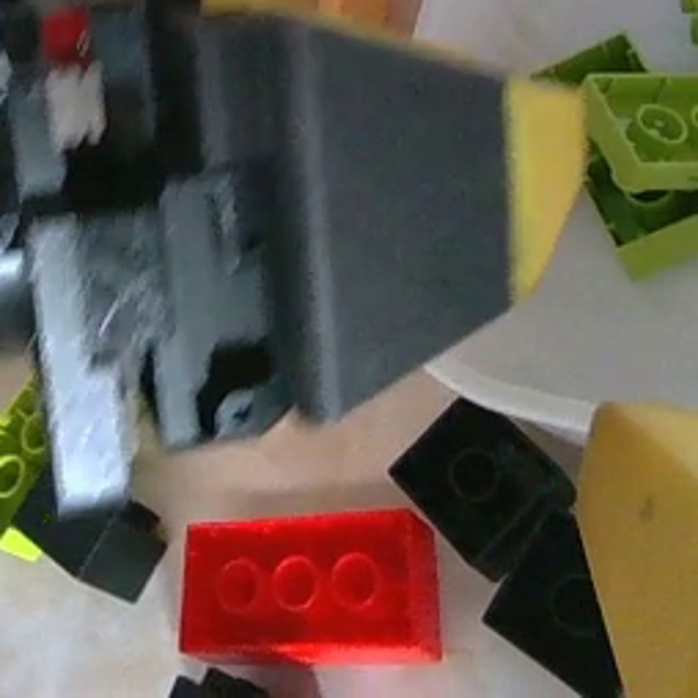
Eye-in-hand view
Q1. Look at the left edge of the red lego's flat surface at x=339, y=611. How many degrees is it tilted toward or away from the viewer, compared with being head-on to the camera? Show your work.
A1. Normal (right, down, forward): [-0.40, -0.36, -0.84]
Result: Away from the viewer by 25°

